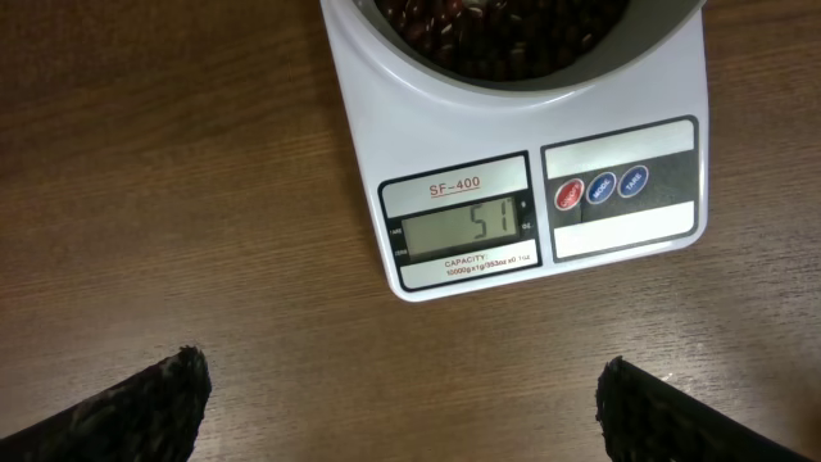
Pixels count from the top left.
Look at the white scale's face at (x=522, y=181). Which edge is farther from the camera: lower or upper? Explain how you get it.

Normal (right, down, forward): (0.00, 0.28, -0.96)
Result: lower

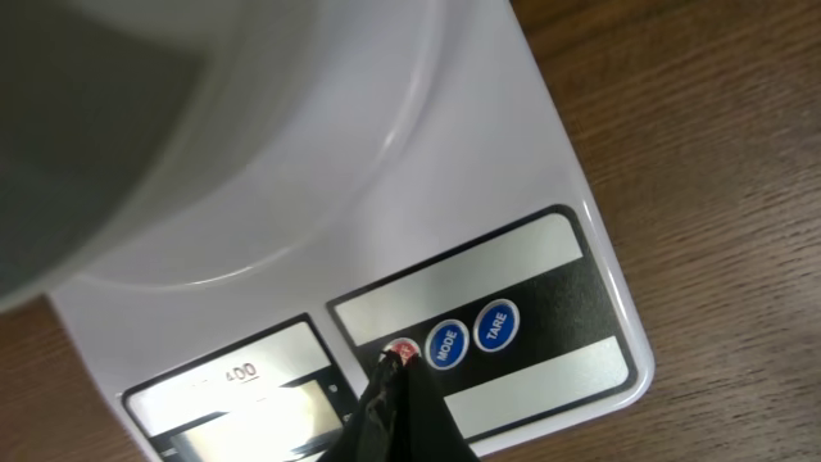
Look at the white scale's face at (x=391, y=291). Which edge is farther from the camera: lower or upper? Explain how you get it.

Normal (right, down, forward): (-0.09, 0.22, -0.97)
Result: lower

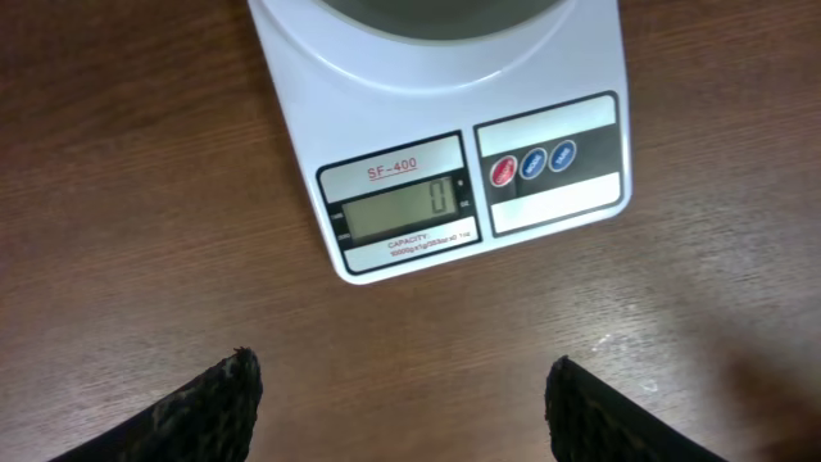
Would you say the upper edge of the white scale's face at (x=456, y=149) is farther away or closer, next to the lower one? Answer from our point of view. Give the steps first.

Normal (right, down, forward): (0.10, 0.34, -0.94)
Result: closer

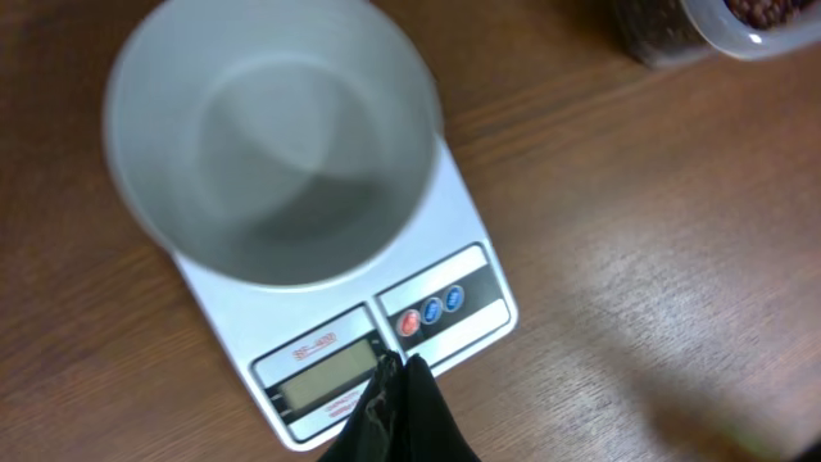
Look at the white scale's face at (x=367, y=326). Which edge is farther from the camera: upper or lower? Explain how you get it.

Normal (right, down, forward): (0.25, 0.10, -0.96)
Result: lower

